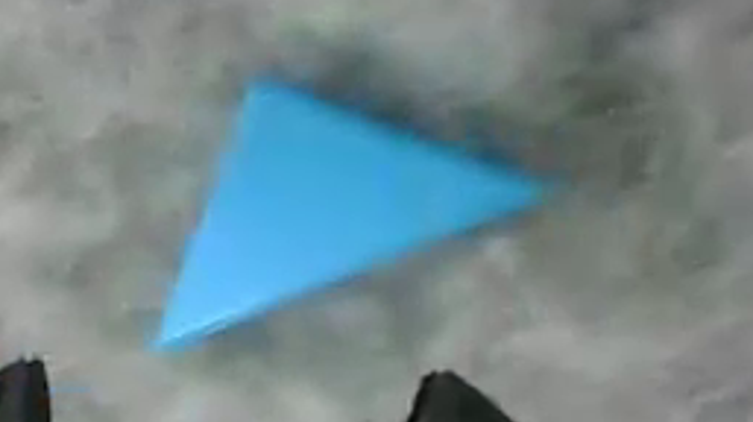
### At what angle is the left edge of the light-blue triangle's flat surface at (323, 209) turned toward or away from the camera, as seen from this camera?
6° away

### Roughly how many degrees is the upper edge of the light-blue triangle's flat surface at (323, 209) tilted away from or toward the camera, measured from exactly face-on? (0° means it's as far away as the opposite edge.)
7° toward

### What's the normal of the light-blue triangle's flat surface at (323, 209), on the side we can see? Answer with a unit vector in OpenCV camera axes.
x=-0.07, y=0.12, z=-0.99

